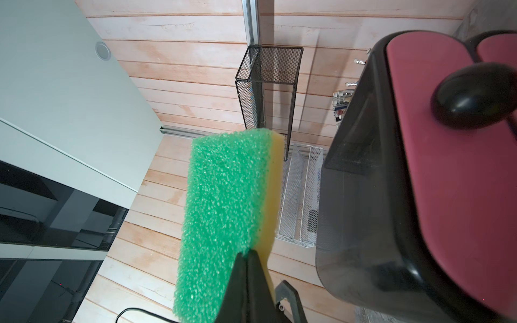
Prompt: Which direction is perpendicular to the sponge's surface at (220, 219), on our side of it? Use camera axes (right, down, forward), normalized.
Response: [-0.39, -0.24, -0.89]

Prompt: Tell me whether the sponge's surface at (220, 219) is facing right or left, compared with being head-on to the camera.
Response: Left

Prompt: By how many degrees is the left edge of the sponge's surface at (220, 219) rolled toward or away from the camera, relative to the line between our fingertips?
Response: 26 degrees away

